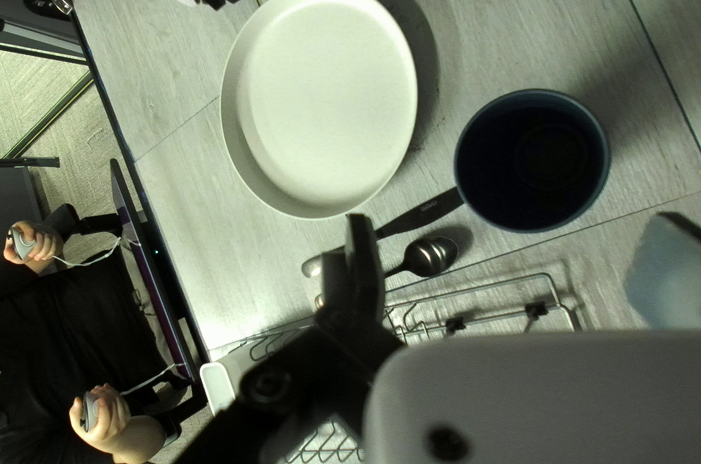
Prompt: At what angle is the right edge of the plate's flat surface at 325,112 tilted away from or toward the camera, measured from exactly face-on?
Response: 31 degrees toward

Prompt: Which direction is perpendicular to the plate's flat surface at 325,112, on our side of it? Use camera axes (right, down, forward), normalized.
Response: [-0.46, 0.16, -0.87]

